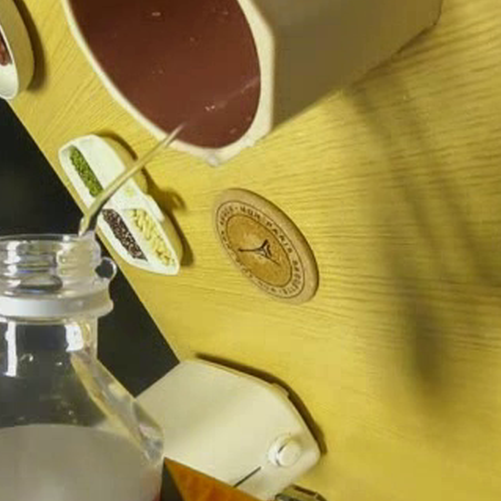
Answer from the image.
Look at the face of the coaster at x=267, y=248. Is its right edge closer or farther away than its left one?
closer
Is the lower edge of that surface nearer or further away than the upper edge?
further away
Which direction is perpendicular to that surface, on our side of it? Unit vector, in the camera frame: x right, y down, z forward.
x=-0.72, y=0.50, z=-0.48
